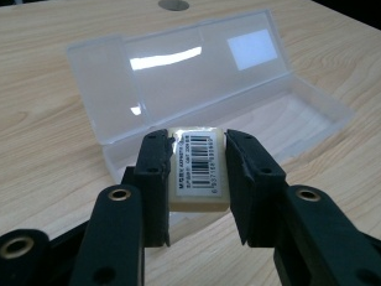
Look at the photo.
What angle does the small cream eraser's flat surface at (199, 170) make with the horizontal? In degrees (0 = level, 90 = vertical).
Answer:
7°
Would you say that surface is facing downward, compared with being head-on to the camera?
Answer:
no
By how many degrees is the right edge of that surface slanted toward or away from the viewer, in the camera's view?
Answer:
away by 5°
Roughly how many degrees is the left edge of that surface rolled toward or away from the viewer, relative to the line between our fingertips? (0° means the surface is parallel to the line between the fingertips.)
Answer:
0°
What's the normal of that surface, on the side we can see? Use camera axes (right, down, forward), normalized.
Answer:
x=0.05, y=-0.59, z=-0.80
